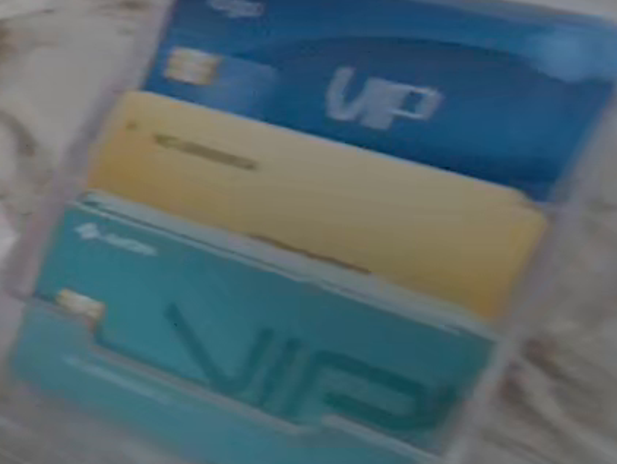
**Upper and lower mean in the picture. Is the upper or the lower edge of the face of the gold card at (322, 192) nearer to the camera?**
lower

